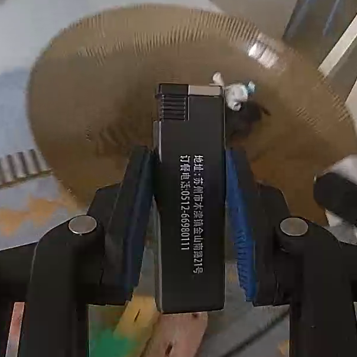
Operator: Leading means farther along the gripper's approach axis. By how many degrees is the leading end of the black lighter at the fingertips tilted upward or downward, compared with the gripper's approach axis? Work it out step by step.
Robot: Ends: upper (190, 83); lower (191, 316)
Axis, lower to upper (right, down, forward): [0.00, -0.99, -0.11]
Fingers: [0.01, -0.55, 0.83]
Result: 63 degrees up
